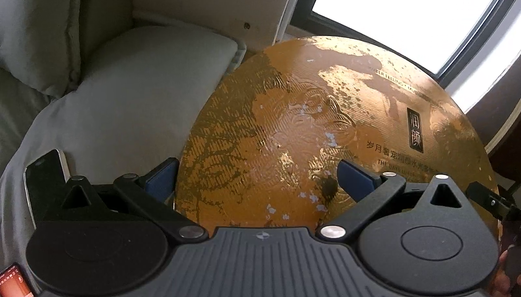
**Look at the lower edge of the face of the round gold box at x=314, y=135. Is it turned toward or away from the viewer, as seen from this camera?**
Toward

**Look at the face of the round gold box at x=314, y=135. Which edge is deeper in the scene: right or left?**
Right

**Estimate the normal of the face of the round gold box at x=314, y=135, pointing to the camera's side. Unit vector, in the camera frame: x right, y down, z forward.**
(0.20, -0.33, -0.92)

